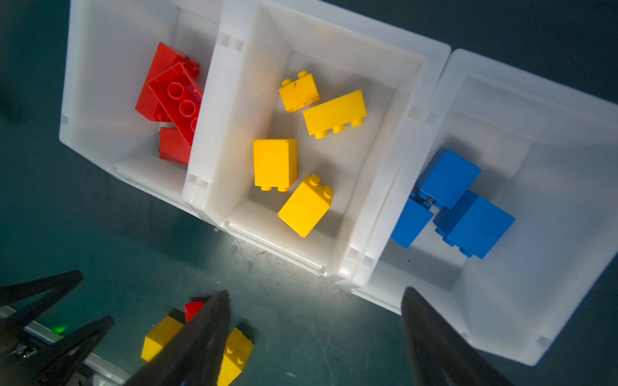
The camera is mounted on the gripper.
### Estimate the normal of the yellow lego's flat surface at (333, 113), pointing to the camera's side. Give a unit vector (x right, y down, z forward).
[-0.15, 0.26, -0.95]

